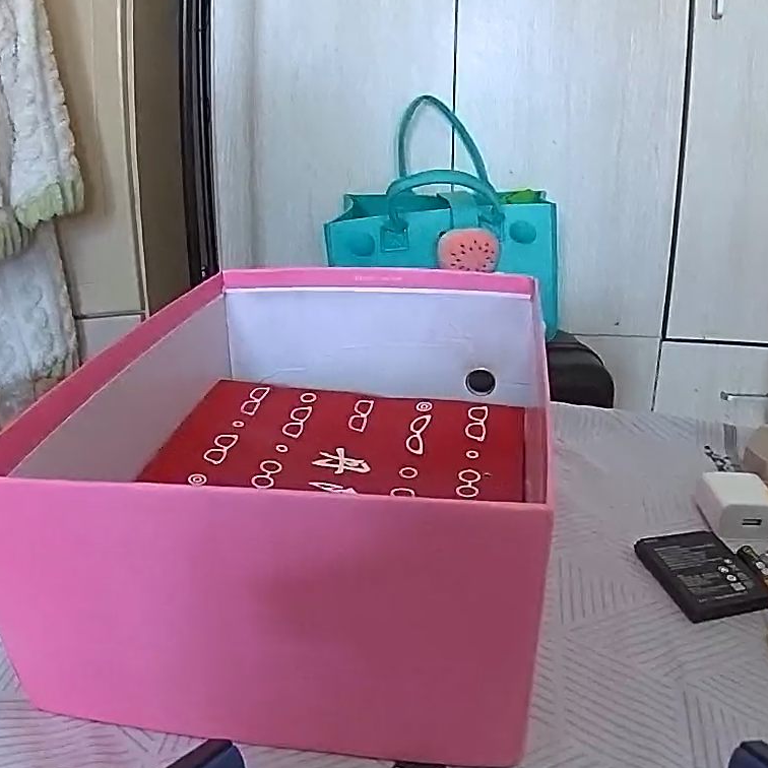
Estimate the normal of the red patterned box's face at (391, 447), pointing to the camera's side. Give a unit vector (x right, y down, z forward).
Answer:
(0.01, -0.86, -0.50)
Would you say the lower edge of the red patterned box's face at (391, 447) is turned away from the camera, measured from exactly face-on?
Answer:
No
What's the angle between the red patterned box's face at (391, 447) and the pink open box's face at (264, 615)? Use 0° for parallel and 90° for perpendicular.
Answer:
82 degrees
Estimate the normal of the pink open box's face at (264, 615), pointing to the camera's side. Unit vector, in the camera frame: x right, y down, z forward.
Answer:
(-0.17, 0.37, -0.91)
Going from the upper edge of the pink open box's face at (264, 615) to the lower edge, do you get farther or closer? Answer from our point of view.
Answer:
Farther
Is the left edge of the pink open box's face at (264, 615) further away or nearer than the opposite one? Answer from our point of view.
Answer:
Further away
